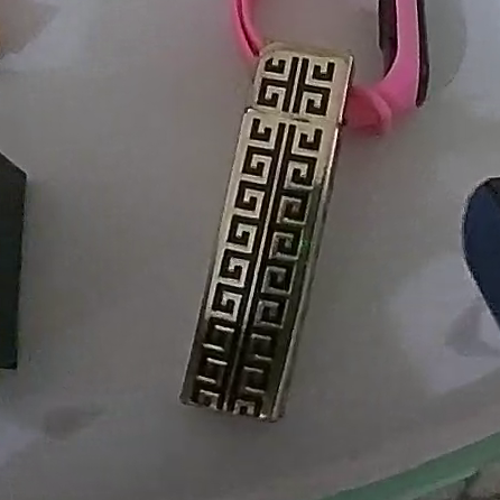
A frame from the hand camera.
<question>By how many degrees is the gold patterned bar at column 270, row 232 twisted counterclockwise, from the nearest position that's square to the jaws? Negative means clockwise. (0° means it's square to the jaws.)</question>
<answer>-16</answer>
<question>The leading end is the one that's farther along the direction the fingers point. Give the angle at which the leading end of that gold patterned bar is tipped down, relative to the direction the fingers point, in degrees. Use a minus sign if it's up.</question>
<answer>-57</answer>
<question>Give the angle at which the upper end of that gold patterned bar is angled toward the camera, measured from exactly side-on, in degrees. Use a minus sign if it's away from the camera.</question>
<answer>1</answer>
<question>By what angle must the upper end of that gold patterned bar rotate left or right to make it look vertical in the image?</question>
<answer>turn it 13° left</answer>
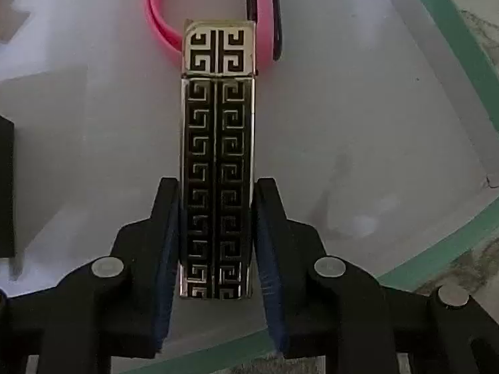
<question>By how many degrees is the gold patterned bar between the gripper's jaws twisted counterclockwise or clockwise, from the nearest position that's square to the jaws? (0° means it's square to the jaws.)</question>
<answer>2° clockwise</answer>
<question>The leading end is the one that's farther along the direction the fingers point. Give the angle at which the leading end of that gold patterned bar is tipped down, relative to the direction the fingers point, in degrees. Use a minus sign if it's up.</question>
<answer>-71</answer>
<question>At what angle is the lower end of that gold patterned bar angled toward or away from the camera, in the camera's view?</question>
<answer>8° away from the camera</answer>
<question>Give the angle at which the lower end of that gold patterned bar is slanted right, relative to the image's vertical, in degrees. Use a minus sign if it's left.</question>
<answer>-2</answer>
